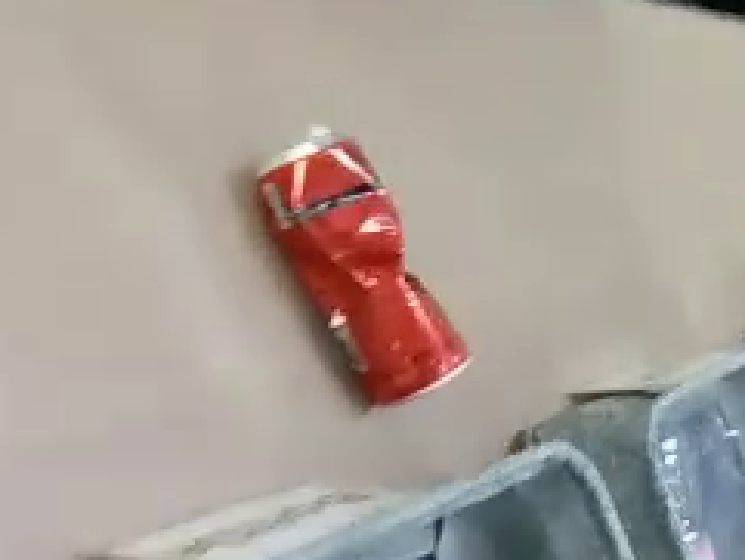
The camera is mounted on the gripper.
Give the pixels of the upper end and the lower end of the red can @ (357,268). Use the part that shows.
(290,145) and (425,391)
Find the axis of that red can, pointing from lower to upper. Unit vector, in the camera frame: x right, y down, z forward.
(-0.48, -0.88, 0.01)
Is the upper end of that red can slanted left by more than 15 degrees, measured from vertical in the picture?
yes
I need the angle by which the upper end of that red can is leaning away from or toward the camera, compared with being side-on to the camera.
away by 1 degree
